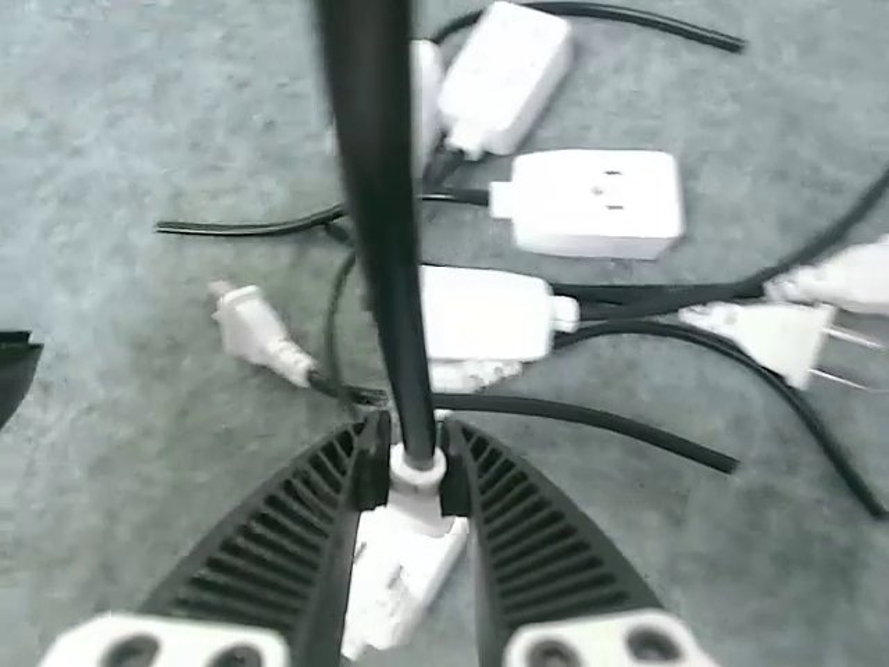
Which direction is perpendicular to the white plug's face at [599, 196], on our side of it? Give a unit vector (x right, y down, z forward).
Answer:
(-0.11, -0.22, -0.97)
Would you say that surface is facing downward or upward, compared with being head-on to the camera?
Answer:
up
